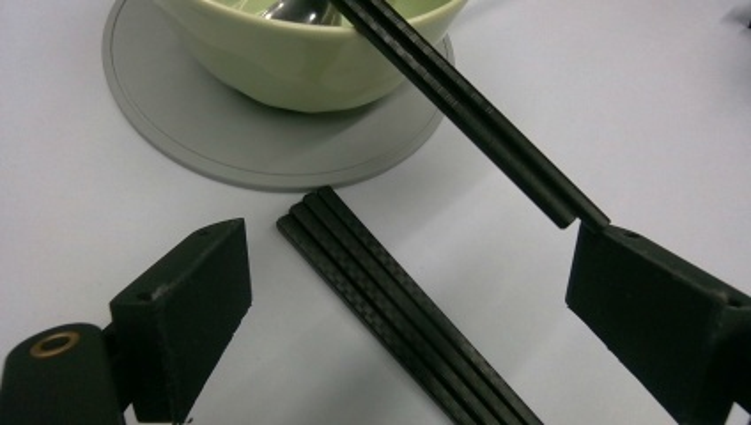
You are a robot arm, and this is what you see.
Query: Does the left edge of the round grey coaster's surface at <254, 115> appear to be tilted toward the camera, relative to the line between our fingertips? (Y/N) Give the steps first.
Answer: Normal (right, down, forward): [0.16, -0.41, -0.90]
Line between the fingertips: [1.00, 0.00, 0.00]
Result: Y
